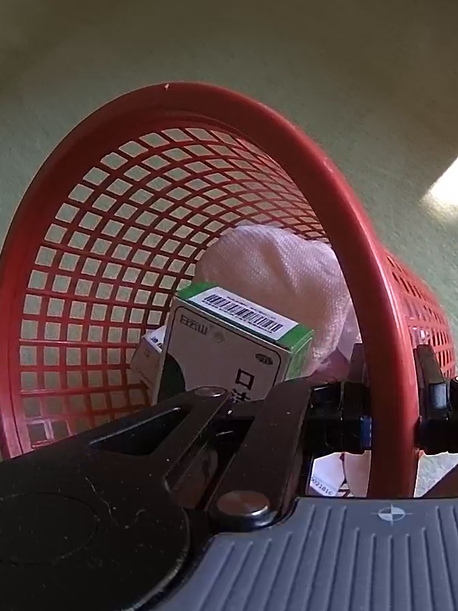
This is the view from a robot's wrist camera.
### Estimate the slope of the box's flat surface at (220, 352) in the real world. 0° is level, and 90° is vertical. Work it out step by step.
Normal (right, down, forward): (-0.48, 0.18, -0.86)
Up: (-0.23, -0.24, -0.94)
Result: 29°

